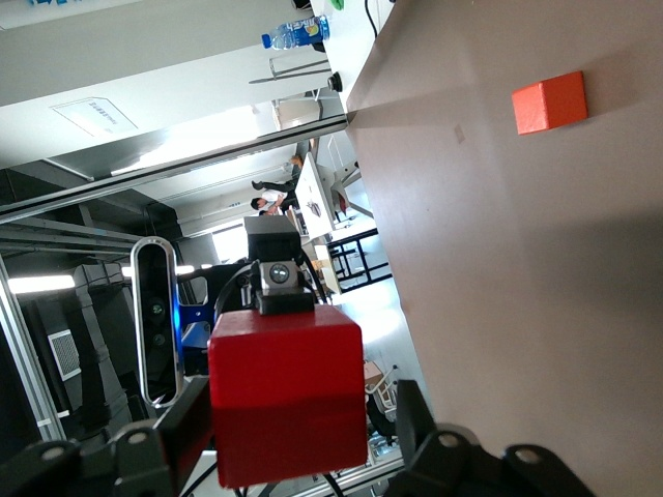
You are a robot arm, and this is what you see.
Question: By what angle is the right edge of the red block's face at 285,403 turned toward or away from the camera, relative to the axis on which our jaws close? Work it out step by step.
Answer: Normal (right, down, forward): x=0.19, y=0.05, z=-0.98
Line between the fingertips: x=1.00, y=-0.01, z=0.00
Result: Away by 11°

